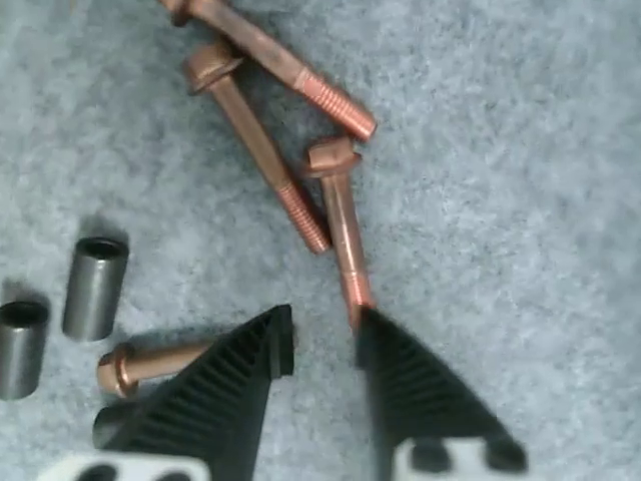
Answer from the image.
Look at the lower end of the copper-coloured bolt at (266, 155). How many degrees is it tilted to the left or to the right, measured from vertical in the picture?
Right by 33°

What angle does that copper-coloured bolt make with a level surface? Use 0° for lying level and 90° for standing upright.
4°

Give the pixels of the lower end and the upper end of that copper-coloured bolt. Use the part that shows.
(326, 250) and (197, 49)

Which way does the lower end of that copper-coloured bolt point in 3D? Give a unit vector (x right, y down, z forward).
x=0.51, y=0.79, z=0.34

